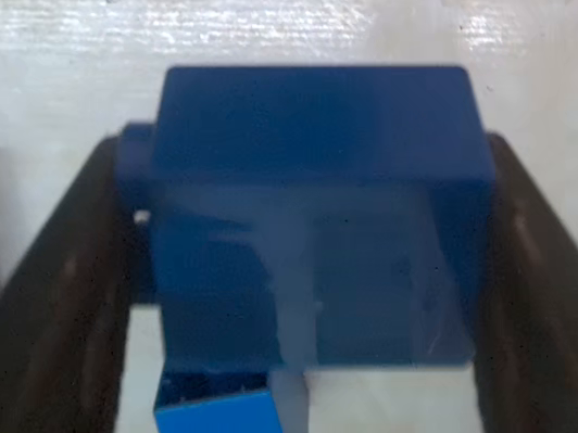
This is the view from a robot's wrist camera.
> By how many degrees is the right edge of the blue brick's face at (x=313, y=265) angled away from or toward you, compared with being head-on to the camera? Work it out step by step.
Normal (right, down, forward): (0.02, 0.75, -0.67)
Result: 4 deg away
